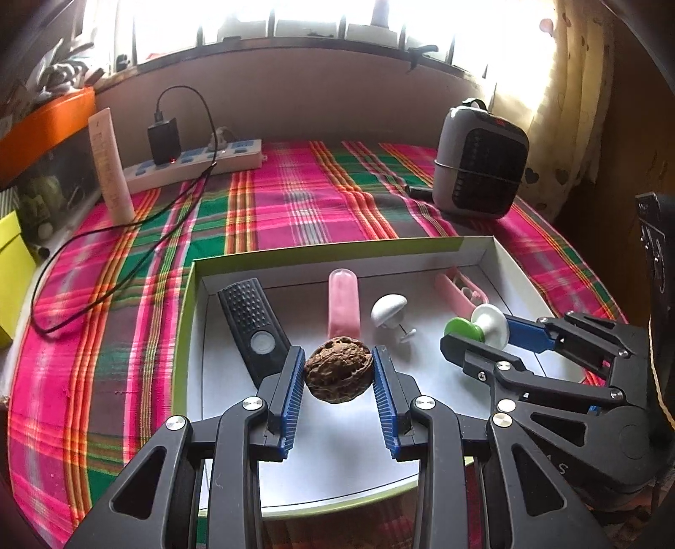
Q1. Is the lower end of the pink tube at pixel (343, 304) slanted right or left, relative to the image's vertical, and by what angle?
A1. right by 2 deg

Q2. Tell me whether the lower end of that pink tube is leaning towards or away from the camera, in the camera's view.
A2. towards

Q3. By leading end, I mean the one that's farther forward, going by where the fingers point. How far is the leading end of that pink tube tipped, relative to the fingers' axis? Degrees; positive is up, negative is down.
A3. 43

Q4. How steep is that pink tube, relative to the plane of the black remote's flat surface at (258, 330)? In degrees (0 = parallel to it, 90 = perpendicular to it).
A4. 10 deg

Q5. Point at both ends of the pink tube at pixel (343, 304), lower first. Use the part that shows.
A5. (345, 339) and (342, 268)

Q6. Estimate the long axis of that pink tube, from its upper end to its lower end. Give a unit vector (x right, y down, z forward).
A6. [0.03, 0.83, -0.56]

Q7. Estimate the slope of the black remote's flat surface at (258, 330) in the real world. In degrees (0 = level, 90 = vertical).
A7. 0 deg

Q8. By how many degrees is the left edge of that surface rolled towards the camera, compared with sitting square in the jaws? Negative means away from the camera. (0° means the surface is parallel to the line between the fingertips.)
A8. 4

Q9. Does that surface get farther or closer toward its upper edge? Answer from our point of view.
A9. farther

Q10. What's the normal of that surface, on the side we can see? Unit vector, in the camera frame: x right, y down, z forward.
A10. [0.09, -0.70, -0.71]

